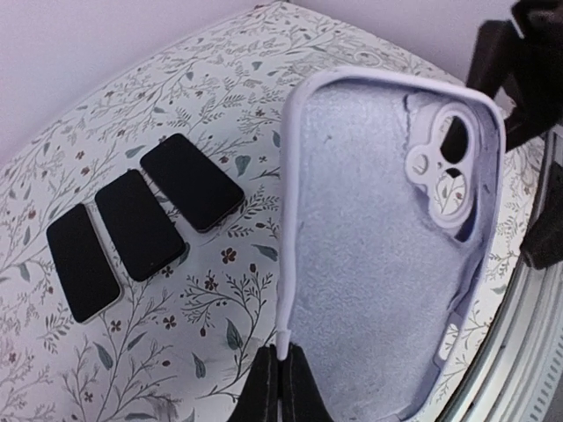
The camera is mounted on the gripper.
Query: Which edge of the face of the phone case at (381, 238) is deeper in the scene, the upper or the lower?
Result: lower
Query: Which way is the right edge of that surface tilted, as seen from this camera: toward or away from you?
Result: away
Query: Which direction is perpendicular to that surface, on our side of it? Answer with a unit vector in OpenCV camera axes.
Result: (0.14, 0.27, -0.95)
